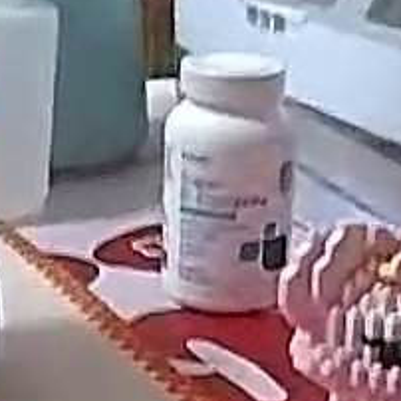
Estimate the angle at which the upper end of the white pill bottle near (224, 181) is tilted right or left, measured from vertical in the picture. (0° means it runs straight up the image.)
2° right
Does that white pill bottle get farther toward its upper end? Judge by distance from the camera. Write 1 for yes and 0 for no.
0
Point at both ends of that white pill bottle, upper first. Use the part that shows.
(229, 50) and (219, 313)
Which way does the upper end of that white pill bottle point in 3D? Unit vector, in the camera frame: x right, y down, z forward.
(0.03, -0.97, -0.23)
